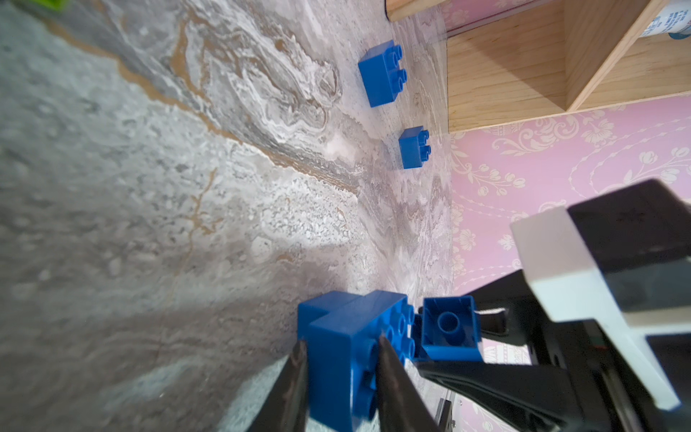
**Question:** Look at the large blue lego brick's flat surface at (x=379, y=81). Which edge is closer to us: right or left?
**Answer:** Right.

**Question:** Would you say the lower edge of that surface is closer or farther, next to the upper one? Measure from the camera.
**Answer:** Farther.

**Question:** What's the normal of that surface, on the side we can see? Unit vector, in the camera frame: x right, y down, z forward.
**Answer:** [-0.34, 0.68, -0.65]

